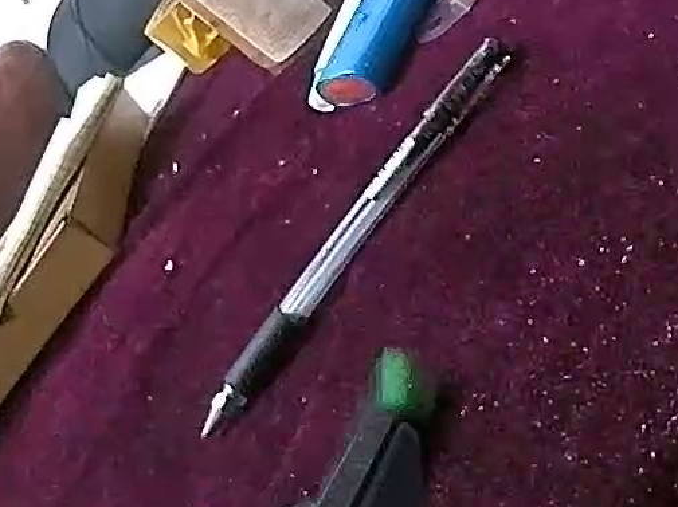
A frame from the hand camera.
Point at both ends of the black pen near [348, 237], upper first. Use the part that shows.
[504, 44] and [203, 437]
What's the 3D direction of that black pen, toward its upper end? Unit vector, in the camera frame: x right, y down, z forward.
[0.61, -0.78, -0.12]
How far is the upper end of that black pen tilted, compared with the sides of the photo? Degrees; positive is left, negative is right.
-37
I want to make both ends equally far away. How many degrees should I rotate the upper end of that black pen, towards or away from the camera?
turn it away from the camera by 6°
